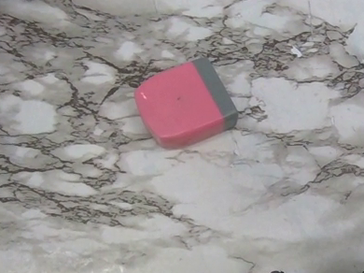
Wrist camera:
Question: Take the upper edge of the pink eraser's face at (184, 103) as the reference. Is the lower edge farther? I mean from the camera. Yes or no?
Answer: No.

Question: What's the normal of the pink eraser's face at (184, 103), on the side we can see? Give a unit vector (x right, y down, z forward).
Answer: [-0.06, -0.30, -0.95]

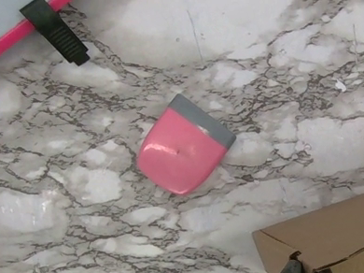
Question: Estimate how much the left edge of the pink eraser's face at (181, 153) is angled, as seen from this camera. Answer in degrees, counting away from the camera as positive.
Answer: 4

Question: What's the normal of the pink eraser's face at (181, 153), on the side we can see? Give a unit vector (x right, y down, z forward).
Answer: [-0.07, -0.07, -1.00]

